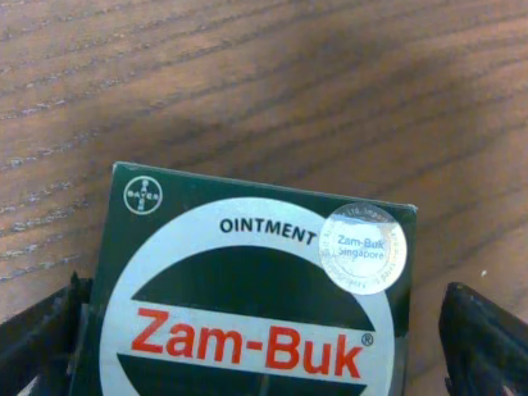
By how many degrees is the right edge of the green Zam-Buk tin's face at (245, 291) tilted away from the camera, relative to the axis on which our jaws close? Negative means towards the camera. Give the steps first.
Normal (right, down, forward): (0.03, -0.07, -1.00)
Line between the fingertips: (1.00, 0.01, -0.02)
Result: 2
